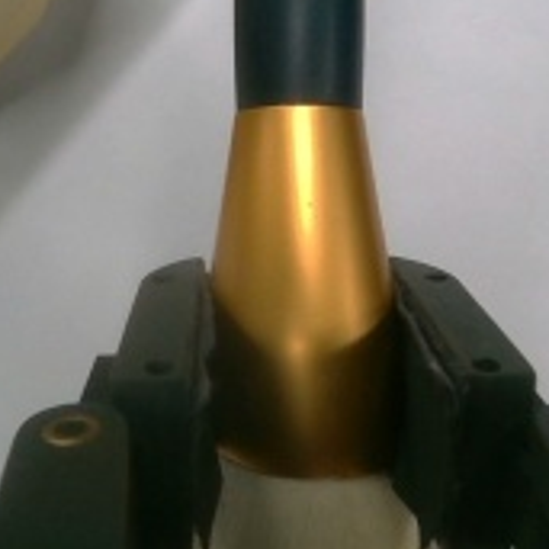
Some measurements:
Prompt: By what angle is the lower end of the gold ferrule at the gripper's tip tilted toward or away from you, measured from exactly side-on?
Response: Away by 2°.

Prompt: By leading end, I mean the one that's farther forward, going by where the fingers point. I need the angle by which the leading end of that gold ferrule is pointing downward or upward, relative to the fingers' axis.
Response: Up by 73°.

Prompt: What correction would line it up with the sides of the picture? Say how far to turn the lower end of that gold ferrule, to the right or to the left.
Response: 0°.

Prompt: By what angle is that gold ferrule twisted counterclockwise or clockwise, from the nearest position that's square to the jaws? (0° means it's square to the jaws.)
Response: 0°.

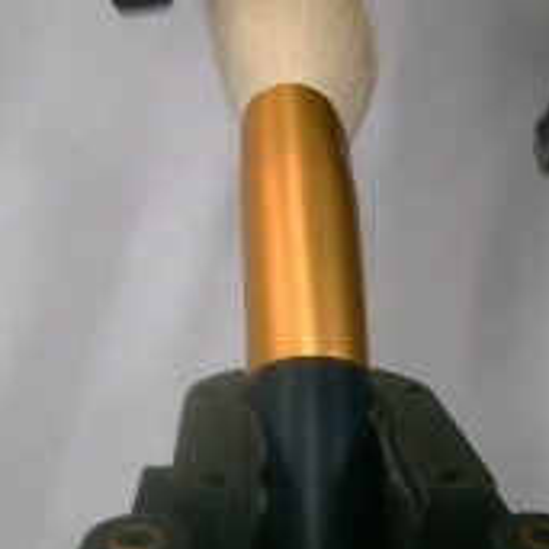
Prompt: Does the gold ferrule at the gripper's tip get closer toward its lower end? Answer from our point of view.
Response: Yes.

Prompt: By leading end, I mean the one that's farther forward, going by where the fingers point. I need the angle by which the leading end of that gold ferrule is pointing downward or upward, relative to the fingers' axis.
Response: Up by 53°.

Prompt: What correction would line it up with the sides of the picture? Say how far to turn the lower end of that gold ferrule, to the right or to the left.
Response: Turn it left by 5°.

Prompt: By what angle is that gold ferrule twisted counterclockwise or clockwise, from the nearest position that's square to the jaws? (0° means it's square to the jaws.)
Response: CCW by 3°.

